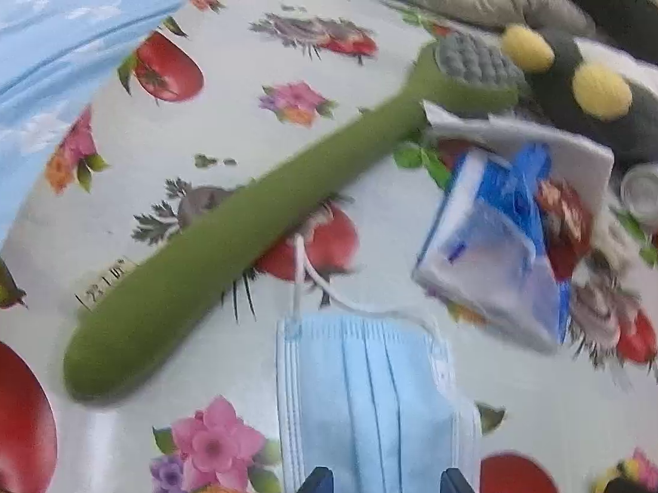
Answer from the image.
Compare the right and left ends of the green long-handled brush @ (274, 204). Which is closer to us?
Left.
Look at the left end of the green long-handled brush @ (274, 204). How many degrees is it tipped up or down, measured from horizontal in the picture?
39° down.
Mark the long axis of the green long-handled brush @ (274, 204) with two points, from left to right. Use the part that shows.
(78, 401) and (505, 50)
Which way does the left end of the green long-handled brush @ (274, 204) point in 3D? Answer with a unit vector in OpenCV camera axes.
x=-0.56, y=0.57, z=-0.60
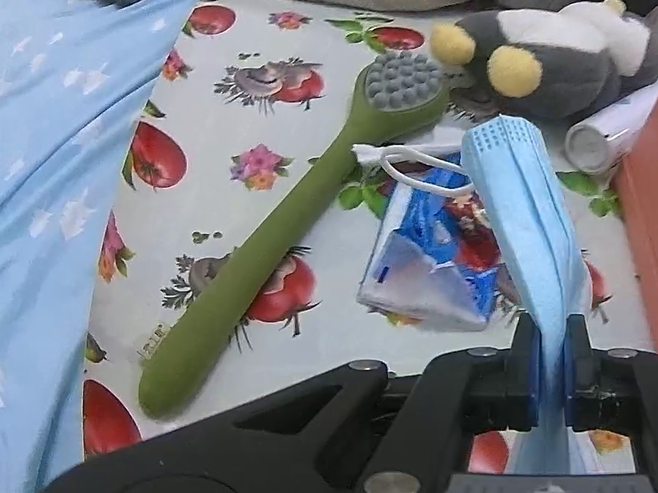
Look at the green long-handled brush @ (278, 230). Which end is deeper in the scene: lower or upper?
Upper.
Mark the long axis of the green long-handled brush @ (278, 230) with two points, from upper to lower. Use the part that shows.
(431, 58) and (149, 415)
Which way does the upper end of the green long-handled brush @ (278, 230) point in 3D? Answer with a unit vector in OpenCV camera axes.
x=0.50, y=-0.68, z=0.53
